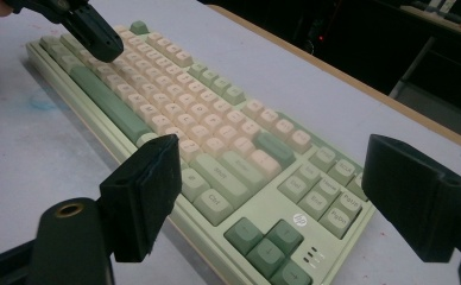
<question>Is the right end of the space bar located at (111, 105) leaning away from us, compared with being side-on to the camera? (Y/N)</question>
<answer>N</answer>
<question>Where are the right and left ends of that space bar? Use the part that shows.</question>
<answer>(144, 138) and (73, 67)</answer>
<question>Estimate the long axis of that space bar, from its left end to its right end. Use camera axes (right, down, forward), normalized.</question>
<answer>[0.69, 0.57, -0.45]</answer>
